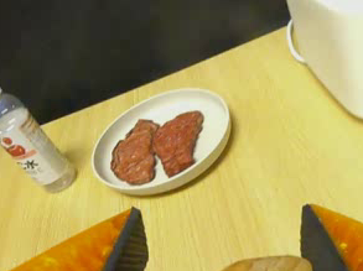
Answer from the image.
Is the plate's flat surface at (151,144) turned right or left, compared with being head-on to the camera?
left

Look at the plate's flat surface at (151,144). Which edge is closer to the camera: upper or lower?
the lower edge

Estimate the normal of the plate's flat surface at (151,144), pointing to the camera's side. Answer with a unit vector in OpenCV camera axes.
x=-0.43, y=-0.67, z=-0.61

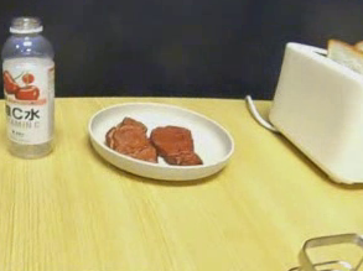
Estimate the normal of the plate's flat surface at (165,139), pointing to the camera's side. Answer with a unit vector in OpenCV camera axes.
x=0.18, y=-0.88, z=-0.45

